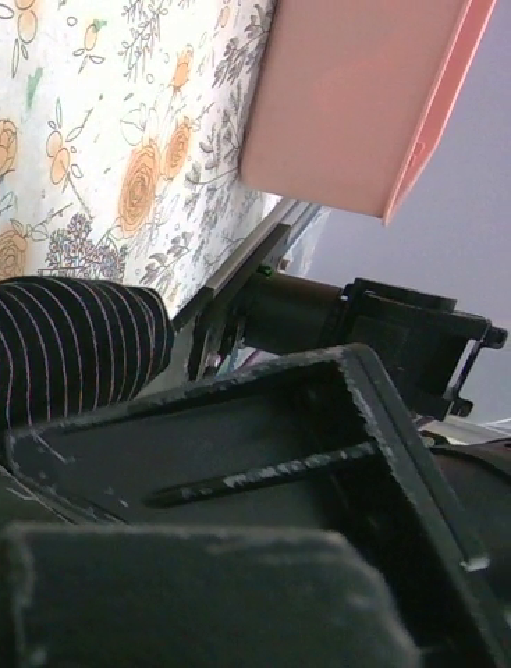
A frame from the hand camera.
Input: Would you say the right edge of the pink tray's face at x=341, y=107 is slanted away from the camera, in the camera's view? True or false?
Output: false
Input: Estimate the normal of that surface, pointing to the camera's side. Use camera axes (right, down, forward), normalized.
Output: x=-0.39, y=0.33, z=-0.86
